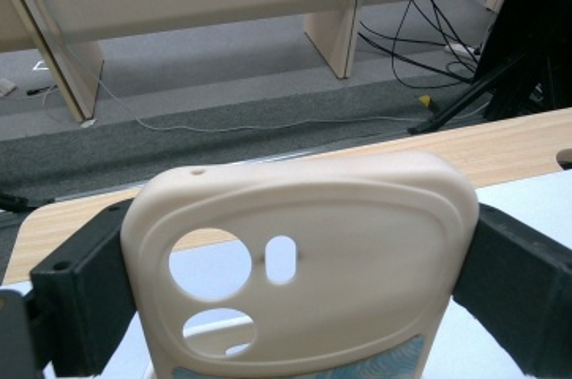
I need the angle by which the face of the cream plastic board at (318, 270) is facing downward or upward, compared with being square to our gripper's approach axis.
5 degrees down

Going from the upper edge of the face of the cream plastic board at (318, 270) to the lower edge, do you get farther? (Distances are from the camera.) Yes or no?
yes

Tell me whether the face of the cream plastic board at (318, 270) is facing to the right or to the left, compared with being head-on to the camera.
right

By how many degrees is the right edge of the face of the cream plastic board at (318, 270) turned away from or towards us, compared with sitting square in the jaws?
4 degrees away

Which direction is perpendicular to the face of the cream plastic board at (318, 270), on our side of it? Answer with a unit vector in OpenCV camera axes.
[0.13, 0.38, -0.92]

